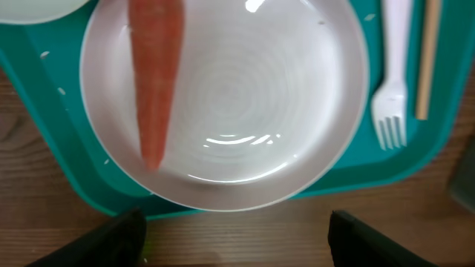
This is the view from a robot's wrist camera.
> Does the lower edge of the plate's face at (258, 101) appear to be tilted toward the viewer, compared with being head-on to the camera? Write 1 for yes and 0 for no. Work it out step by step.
Normal (right, down, forward): [0.03, 0.44, -0.90]
Result: 0
